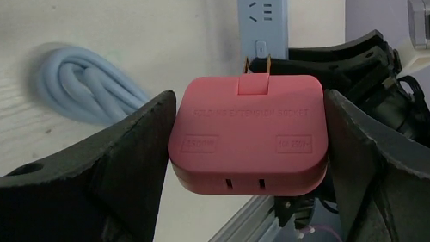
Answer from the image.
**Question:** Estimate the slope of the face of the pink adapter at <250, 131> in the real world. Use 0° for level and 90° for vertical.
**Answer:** 76°

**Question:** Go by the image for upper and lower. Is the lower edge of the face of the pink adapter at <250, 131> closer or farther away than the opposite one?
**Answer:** Closer

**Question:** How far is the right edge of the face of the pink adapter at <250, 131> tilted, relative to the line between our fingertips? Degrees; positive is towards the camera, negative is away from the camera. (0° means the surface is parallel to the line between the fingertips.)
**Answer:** 4

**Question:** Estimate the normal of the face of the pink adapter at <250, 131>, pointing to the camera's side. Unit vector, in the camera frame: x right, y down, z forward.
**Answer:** [-0.17, -0.58, -0.80]

